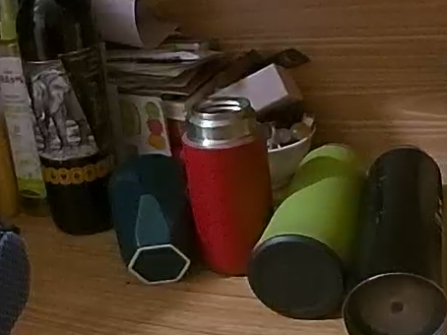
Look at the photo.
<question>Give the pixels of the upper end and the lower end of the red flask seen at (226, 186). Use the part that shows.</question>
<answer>(218, 98) and (236, 275)</answer>
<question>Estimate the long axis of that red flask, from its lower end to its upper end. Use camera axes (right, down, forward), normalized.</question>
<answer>x=-0.09, y=-0.94, z=-0.33</answer>
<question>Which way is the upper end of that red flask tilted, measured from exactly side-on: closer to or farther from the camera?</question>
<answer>Closer</answer>
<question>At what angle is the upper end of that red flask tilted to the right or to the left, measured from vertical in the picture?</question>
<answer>6° left</answer>
